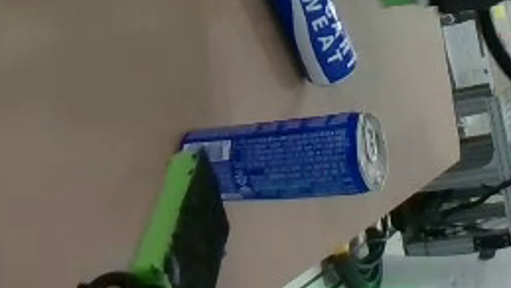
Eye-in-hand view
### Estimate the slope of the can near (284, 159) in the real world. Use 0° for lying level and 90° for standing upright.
87 degrees

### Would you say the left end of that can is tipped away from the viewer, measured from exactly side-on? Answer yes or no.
Yes

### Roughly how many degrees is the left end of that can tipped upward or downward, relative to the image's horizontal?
2 degrees down

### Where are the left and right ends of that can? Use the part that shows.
(183, 161) and (386, 154)

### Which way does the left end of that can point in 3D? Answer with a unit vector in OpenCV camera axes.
x=-0.89, y=0.04, z=0.46

